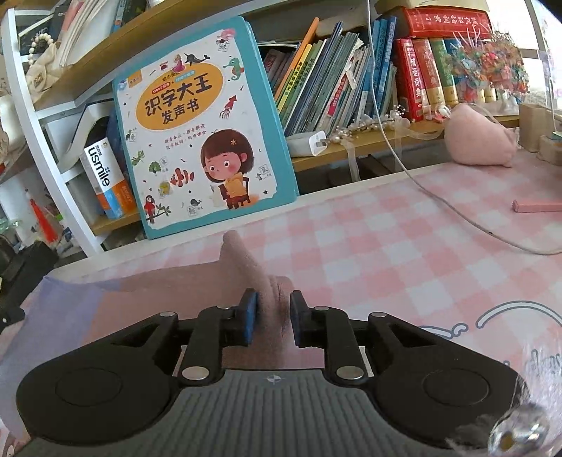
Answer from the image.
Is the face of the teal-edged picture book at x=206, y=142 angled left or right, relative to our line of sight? left
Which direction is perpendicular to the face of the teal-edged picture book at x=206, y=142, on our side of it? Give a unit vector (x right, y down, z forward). (-0.13, 0.23, -0.96)
